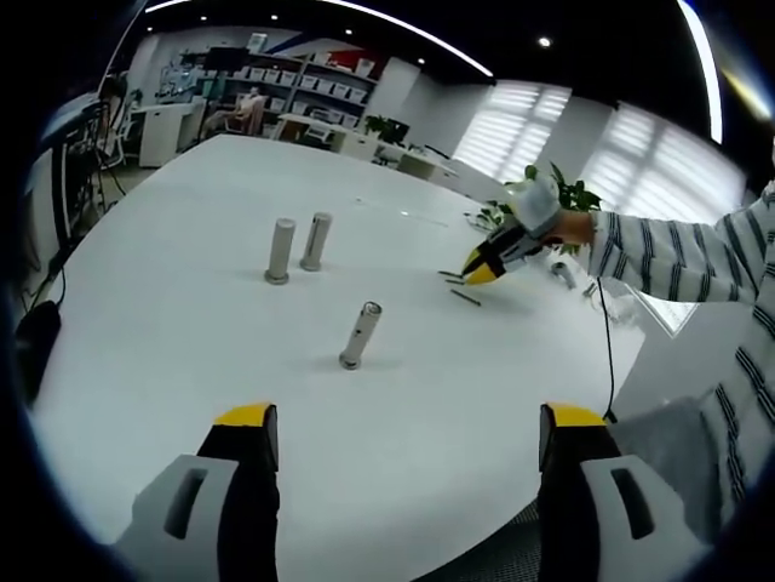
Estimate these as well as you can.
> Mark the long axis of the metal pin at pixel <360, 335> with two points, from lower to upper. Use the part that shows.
<345, 368> and <375, 302>
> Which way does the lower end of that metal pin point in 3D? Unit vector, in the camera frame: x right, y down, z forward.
x=-0.37, y=0.76, z=0.54
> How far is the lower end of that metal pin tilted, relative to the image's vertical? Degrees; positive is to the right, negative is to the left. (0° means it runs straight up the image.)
-24
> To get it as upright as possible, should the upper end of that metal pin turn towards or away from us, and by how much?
Turn it 1° towards us
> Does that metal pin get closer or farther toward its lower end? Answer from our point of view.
Farther
